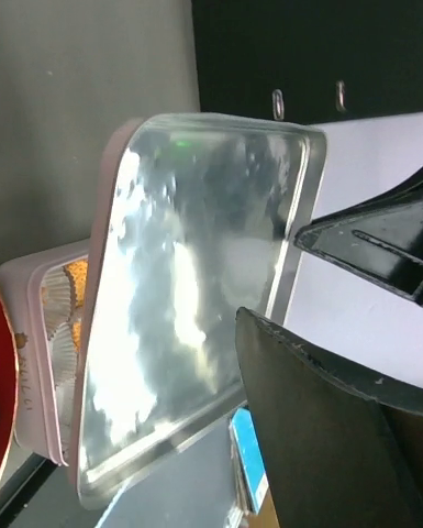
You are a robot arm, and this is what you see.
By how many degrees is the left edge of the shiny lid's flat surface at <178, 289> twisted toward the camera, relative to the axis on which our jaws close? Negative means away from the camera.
43
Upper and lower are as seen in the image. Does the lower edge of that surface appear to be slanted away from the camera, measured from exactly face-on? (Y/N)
Y
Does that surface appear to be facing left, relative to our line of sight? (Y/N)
N
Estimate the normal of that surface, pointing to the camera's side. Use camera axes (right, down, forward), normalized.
(0.81, 0.31, -0.50)
